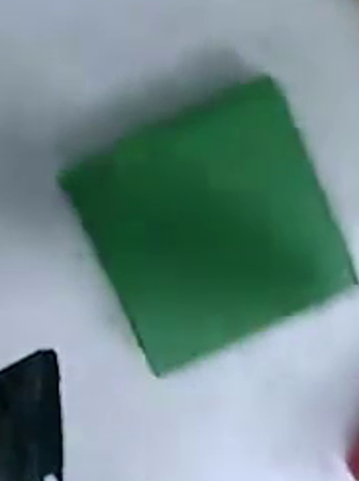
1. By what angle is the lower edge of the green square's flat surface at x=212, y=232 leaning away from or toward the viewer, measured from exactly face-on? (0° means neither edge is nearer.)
Away by 13°.
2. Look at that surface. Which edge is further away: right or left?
Right.
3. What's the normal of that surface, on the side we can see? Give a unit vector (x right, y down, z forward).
[0.15, 0.22, -0.96]
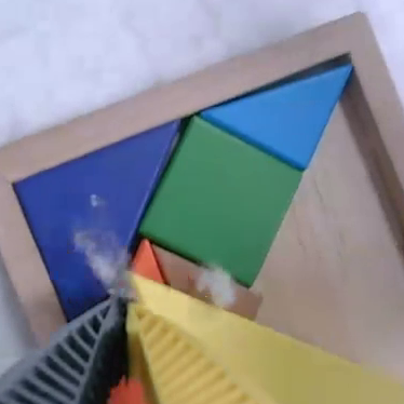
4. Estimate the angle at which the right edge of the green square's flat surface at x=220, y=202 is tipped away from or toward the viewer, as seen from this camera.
Away by 14°.
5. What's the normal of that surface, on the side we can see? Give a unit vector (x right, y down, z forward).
[0.21, -0.09, -0.97]
